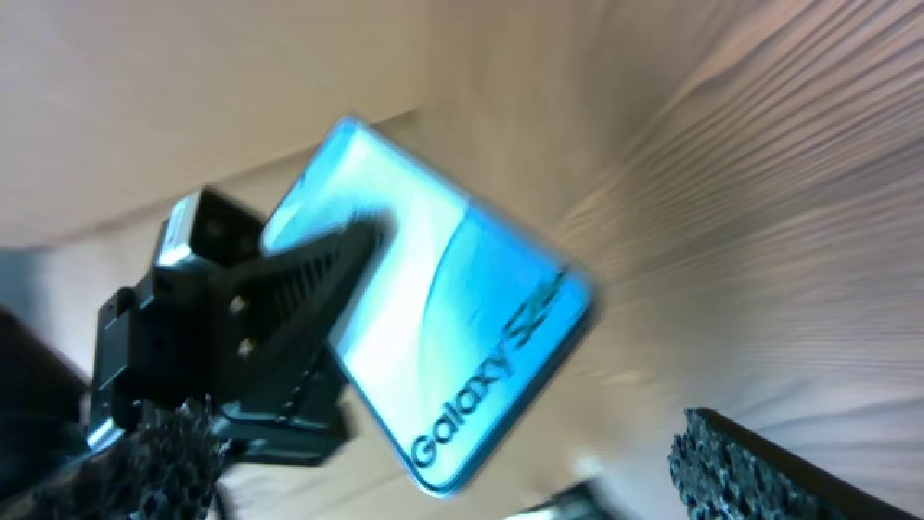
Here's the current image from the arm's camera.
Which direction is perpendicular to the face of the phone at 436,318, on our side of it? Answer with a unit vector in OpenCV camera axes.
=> (-0.55, -0.27, -0.79)
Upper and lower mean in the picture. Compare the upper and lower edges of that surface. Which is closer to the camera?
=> Lower.
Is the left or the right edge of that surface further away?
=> Left.
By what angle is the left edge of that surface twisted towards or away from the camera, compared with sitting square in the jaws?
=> 34 degrees away.
